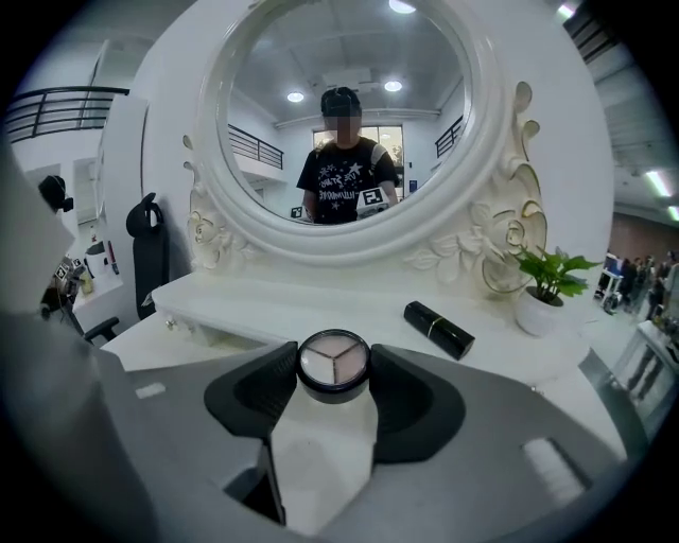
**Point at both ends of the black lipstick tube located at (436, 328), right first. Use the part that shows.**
(468, 351) and (406, 306)

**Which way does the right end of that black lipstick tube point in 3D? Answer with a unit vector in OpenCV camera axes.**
[0.41, 0.35, -0.84]

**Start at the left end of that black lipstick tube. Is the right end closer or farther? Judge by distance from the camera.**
Closer

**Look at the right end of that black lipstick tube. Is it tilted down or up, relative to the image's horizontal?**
Down

